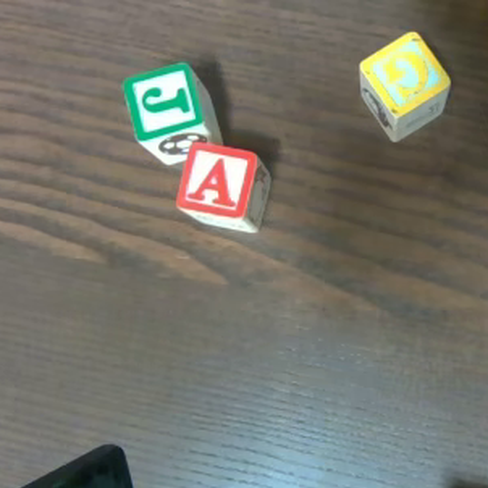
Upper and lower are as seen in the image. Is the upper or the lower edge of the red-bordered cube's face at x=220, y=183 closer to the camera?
lower
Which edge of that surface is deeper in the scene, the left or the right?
left
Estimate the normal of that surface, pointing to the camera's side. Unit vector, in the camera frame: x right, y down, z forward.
x=-0.24, y=-0.16, z=-0.96
